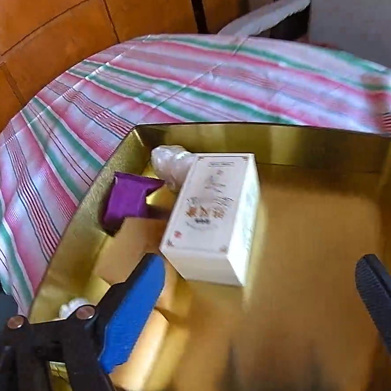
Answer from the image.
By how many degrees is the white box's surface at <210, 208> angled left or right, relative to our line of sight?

20 deg left

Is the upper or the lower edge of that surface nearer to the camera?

the lower edge

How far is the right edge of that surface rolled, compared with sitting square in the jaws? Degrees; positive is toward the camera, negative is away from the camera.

8

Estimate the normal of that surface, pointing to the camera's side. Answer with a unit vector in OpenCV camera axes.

[-0.31, -0.60, -0.73]

